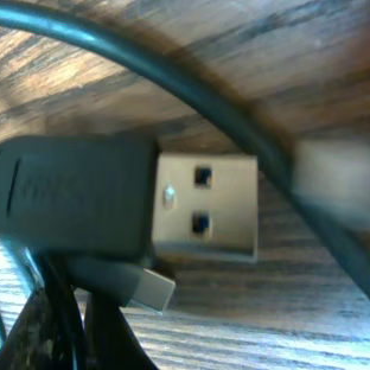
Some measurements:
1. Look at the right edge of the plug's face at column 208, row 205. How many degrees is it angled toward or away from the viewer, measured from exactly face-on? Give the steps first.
Normal (right, down, forward): [-0.10, -0.07, -0.99]
Result: Toward by 3°
